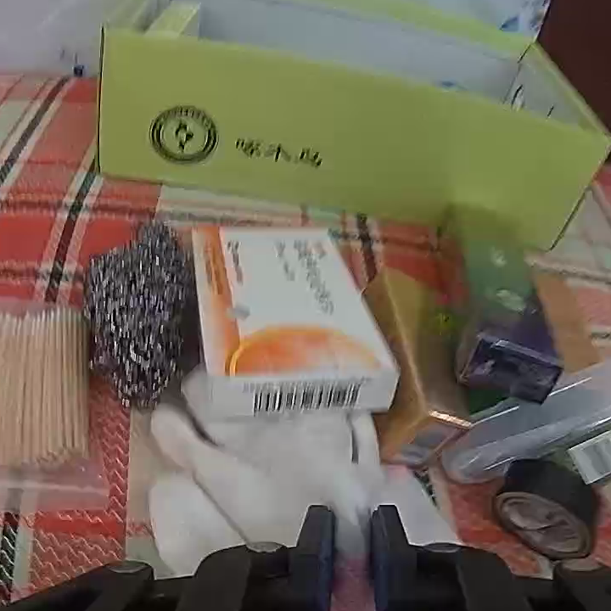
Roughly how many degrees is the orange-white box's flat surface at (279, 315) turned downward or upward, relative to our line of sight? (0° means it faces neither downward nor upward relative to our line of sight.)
up by 53°
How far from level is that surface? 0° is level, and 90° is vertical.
12°
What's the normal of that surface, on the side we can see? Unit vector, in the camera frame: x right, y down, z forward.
x=0.05, y=-0.80, z=-0.59
